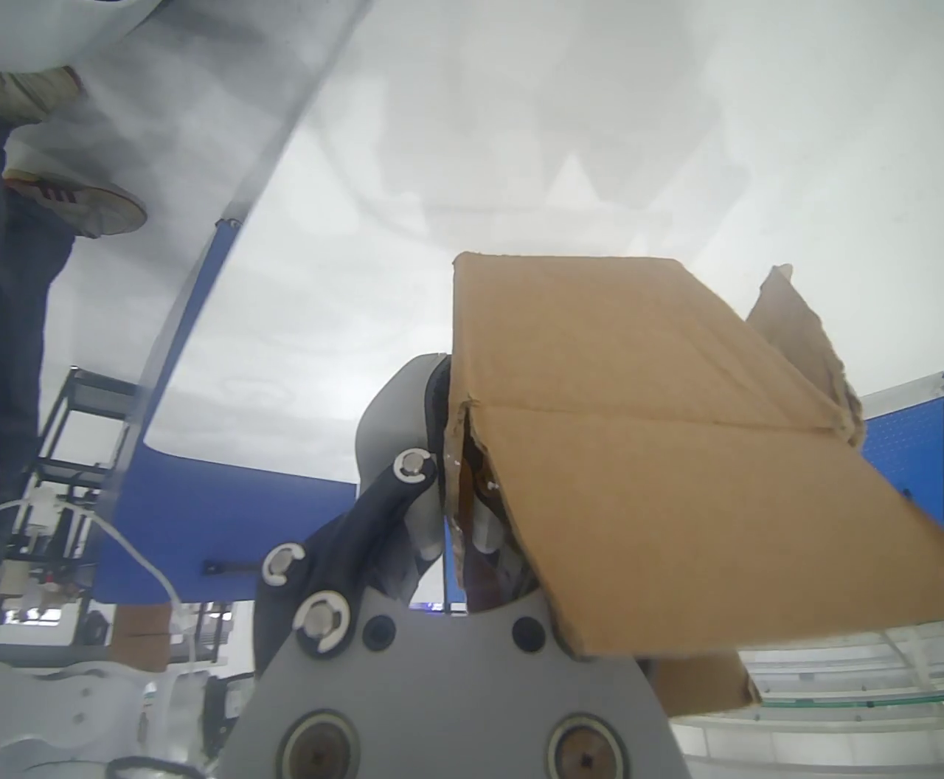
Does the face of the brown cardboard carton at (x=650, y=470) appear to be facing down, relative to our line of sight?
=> no
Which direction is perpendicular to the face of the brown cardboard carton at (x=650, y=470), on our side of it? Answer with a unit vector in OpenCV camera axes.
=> [0.06, -0.66, -0.75]
